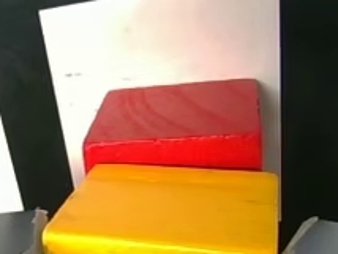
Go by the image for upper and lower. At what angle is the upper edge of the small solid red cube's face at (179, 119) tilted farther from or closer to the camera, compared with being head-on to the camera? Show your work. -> Normal (right, down, forward): (-0.06, -0.94, -0.33)
Result: Farther from the camera by 72 degrees.
